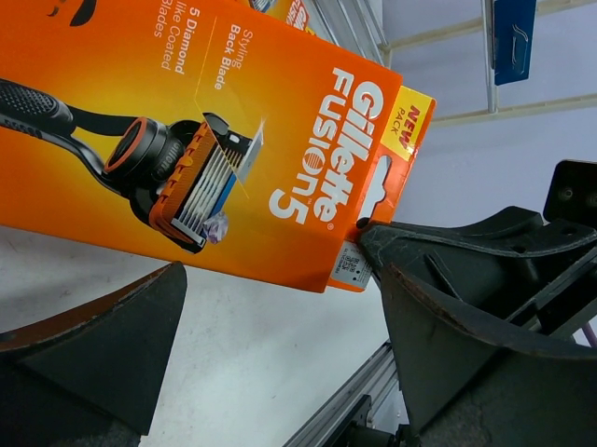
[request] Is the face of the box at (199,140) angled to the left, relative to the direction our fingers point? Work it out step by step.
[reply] Normal (right, down, forward): x=0.23, y=0.24, z=-0.94
Fingers: x=0.01, y=-0.77, z=0.64
Result: No
